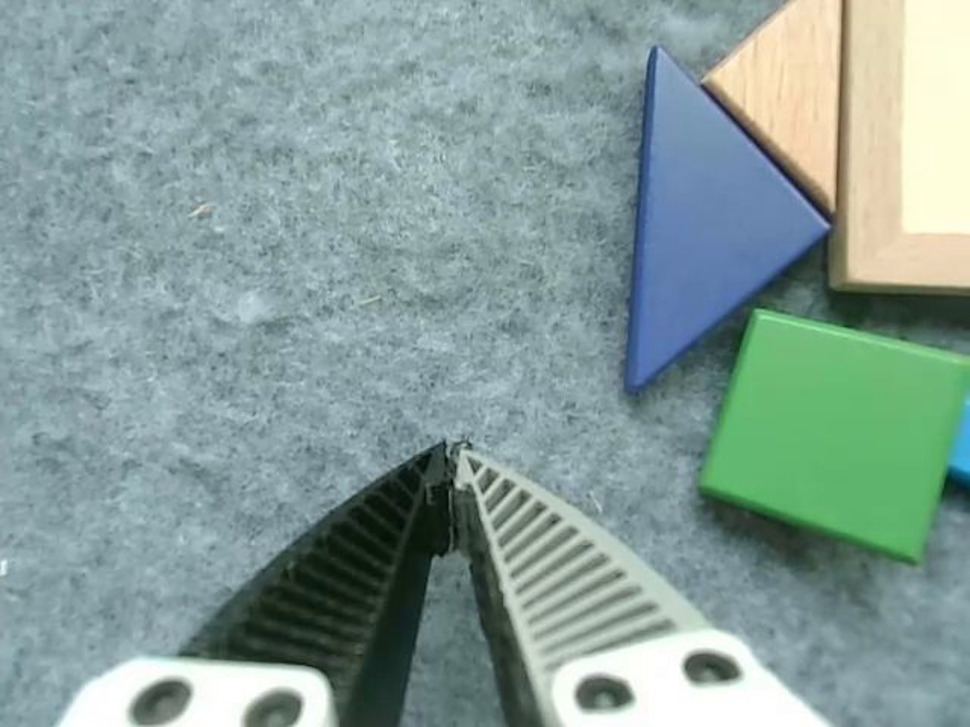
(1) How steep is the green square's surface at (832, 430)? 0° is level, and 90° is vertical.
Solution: 17 degrees
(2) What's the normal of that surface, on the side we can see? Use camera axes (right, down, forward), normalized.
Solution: (-0.34, -0.19, -0.92)
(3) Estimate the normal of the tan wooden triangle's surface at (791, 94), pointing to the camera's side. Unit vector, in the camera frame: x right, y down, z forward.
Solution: (-0.09, -0.07, -0.99)
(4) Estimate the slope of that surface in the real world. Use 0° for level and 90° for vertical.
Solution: 0 degrees
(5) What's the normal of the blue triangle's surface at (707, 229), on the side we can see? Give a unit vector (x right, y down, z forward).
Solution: (-0.10, -0.07, -0.99)
